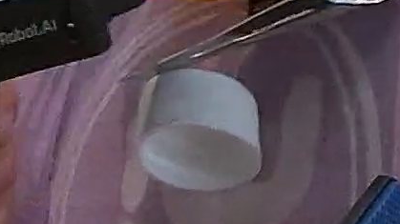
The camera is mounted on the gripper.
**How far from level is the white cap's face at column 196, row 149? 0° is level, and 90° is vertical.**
83°

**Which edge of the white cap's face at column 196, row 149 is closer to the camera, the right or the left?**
the right edge

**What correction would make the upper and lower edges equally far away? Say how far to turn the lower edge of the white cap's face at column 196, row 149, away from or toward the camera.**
turn it 55° toward the camera

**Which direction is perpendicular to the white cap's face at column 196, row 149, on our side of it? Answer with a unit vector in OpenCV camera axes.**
x=-0.11, y=0.78, z=-0.62

